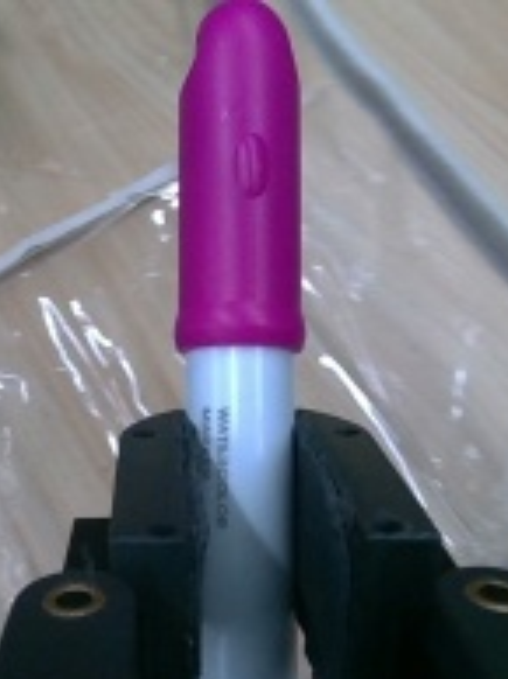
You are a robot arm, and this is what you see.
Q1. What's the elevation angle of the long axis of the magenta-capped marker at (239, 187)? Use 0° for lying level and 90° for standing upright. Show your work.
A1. Ends: lower (232, 352); upper (245, 1)
Axis, upper to lower (right, down, forward): [-0.03, 0.98, -0.17]
Up: [0.05, -0.41, -0.91]
Result: 14 deg

